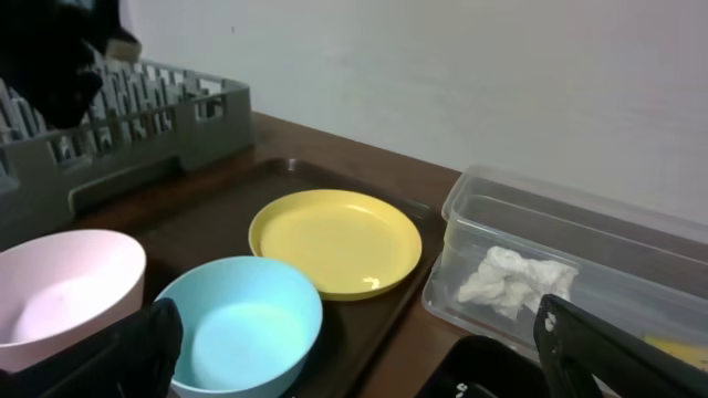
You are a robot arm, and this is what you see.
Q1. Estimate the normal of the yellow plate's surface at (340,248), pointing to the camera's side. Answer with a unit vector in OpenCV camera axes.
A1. (0.08, -0.84, -0.53)

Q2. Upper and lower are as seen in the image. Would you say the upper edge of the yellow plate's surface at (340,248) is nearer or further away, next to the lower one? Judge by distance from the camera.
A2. Further away.

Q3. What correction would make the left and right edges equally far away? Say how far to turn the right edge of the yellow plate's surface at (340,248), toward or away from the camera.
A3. Turn it toward the camera by 6 degrees.

